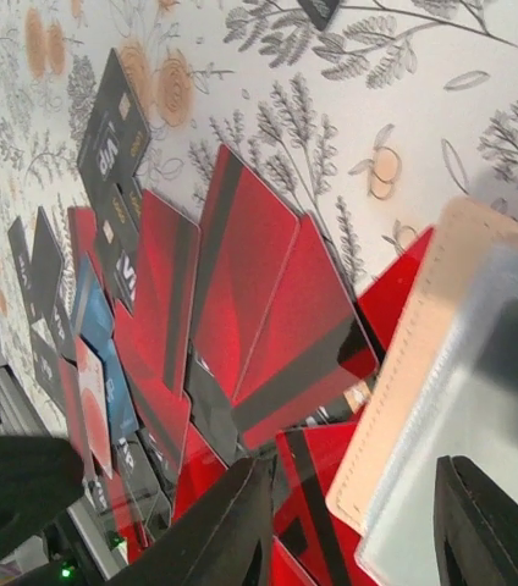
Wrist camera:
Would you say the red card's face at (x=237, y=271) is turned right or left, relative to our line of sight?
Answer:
Left
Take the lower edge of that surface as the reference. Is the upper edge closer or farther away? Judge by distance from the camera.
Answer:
Closer
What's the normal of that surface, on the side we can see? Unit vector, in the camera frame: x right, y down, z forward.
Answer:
(-0.82, 0.13, -0.56)
